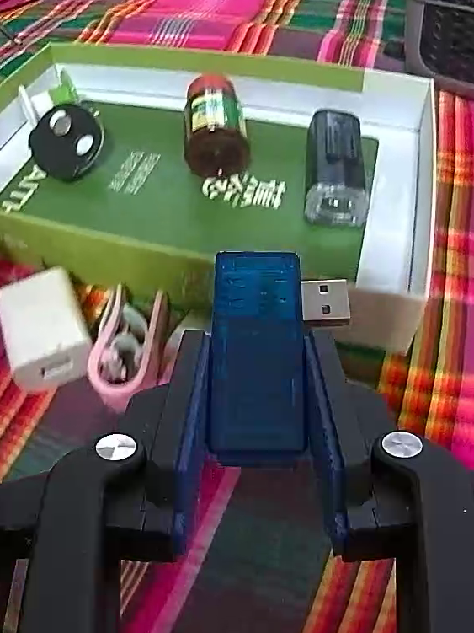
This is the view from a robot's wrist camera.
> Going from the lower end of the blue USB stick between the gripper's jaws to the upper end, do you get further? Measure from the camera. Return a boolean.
true
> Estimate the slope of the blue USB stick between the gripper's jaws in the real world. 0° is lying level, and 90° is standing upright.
6 deg
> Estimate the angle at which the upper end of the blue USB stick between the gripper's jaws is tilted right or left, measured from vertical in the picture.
2 deg right
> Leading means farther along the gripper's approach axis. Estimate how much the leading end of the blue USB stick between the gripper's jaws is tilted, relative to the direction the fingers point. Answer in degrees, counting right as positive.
2
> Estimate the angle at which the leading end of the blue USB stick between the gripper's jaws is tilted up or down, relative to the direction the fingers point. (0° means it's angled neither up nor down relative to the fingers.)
36 deg up
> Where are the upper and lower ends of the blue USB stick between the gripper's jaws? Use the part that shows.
(x=259, y=253) and (x=253, y=466)
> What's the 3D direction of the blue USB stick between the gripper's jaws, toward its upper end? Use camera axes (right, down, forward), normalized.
[0.05, -0.88, 0.47]
